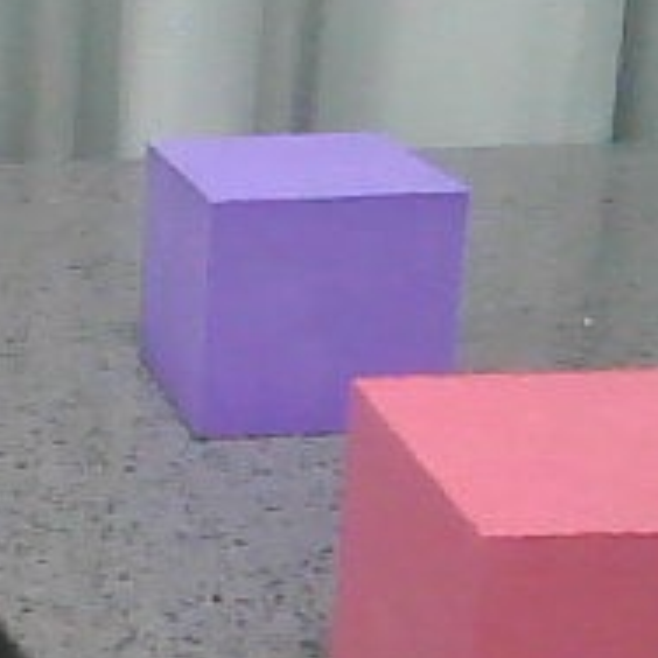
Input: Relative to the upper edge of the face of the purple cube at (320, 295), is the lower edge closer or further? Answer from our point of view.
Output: further
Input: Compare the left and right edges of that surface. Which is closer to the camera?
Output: the left edge
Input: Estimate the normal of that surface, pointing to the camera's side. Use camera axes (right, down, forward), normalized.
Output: x=0.31, y=0.36, z=-0.88
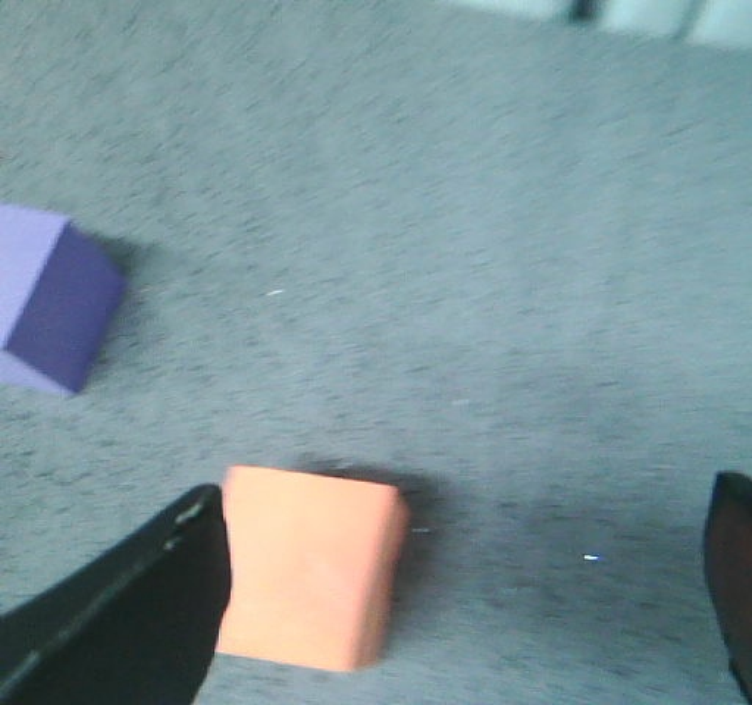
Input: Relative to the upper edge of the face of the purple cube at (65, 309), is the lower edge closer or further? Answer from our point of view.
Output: further
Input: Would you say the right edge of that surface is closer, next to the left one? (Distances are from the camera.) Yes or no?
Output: no
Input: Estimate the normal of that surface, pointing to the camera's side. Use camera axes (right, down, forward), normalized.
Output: x=0.96, y=0.22, z=-0.16
